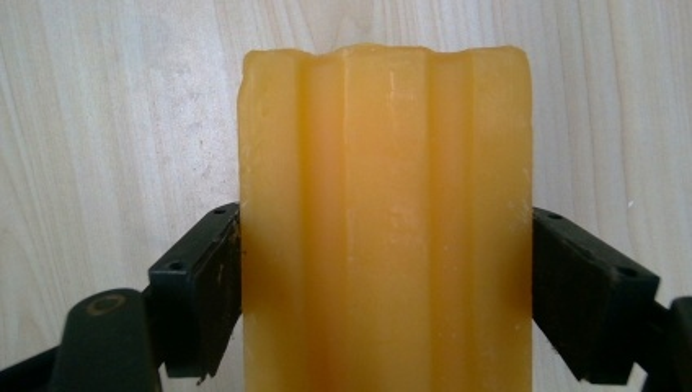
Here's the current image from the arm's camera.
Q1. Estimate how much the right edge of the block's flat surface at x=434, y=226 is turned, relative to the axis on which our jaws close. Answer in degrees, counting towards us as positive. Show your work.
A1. Normal (right, down, forward): x=0.08, y=0.04, z=-1.00
Line between the fingertips: x=1.00, y=0.01, z=0.01
Result: -4

